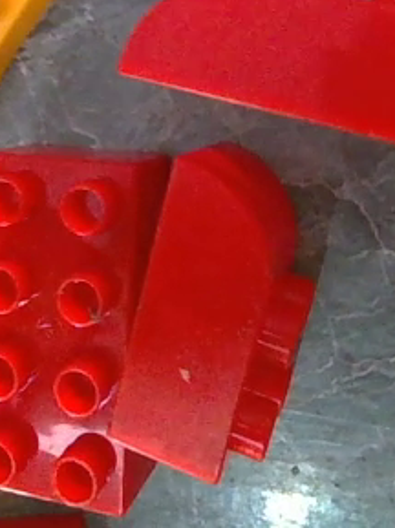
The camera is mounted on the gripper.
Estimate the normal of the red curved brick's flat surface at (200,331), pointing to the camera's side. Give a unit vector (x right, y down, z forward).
[-0.27, 0.23, -0.93]
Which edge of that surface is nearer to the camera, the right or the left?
right
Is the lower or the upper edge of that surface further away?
lower
